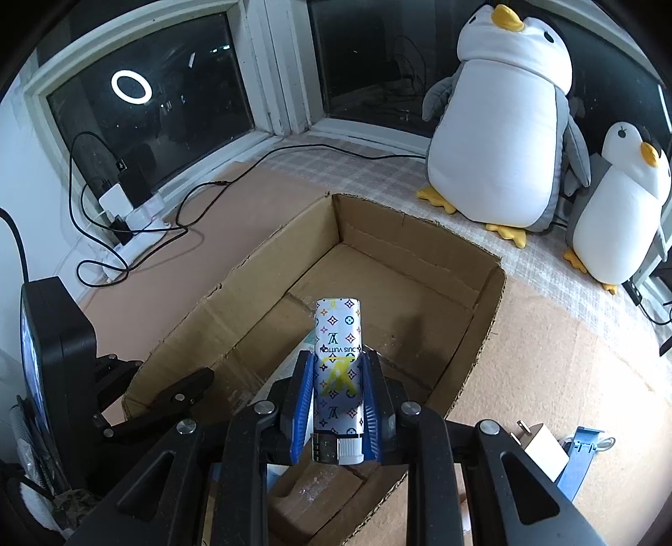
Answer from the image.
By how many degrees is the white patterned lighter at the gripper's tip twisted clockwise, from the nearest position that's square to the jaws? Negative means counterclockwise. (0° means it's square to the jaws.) 0
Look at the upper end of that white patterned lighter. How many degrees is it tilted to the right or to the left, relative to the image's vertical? 0°
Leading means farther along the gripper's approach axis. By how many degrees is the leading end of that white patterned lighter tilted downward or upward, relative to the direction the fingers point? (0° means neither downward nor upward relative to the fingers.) upward by 50°
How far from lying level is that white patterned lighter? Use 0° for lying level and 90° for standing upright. 9°
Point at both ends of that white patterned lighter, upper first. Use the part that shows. (x=338, y=298) and (x=337, y=464)
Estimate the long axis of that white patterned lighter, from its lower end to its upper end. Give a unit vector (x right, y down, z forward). x=0.01, y=-0.87, z=0.49
